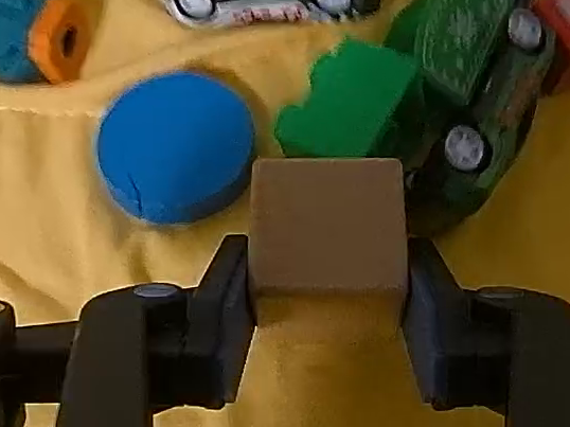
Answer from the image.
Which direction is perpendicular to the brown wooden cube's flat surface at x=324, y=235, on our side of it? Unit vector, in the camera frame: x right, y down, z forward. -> [-0.05, -0.48, -0.88]
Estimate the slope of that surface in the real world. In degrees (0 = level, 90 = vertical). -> 5°
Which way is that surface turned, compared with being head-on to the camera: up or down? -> up
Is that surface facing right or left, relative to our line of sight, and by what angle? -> left by 1°
